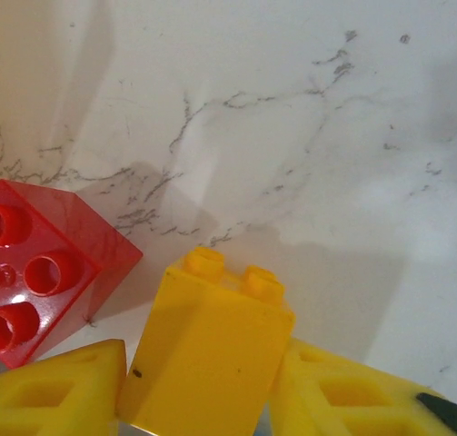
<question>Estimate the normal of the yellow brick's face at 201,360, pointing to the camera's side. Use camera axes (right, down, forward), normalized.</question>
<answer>x=0.01, y=-0.01, z=-1.00</answer>
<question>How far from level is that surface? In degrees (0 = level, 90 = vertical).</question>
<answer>1 degree</answer>
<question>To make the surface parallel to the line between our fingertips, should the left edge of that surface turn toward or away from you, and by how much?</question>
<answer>turn it 4 degrees toward me</answer>
